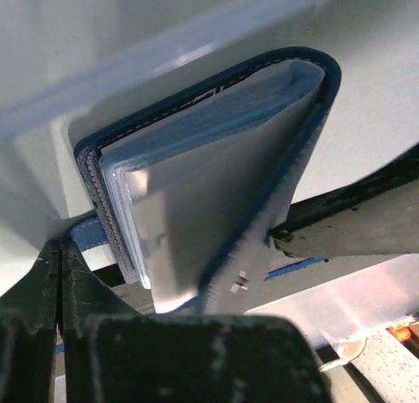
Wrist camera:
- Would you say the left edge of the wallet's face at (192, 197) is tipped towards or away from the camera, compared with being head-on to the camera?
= Towards
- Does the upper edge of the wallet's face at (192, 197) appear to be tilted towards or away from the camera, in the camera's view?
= Towards
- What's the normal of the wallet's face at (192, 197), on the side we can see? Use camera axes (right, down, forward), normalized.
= [0.47, 0.65, -0.59]
